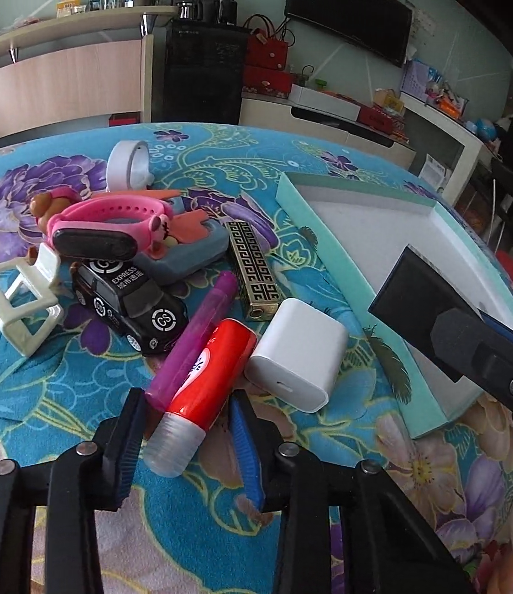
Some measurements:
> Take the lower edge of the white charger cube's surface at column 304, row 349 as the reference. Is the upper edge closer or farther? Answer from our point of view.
Farther.
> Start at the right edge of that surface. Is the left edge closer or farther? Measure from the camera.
Closer.
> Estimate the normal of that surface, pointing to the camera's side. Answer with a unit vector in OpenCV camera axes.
x=0.22, y=-0.61, z=-0.76
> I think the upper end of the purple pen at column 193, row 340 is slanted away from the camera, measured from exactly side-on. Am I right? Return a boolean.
True
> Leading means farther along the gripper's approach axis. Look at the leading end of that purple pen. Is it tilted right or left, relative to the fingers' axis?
Right.
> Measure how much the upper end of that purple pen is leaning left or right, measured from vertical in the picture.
32 deg right.
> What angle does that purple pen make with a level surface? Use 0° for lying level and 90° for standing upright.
4 deg.
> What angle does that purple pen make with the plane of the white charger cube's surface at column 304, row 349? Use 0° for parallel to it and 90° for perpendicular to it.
7 deg.
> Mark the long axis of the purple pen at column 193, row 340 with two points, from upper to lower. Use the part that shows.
column 234, row 274 and column 152, row 406
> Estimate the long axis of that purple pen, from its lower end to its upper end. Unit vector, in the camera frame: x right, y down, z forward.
x=0.29, y=-0.62, z=0.73
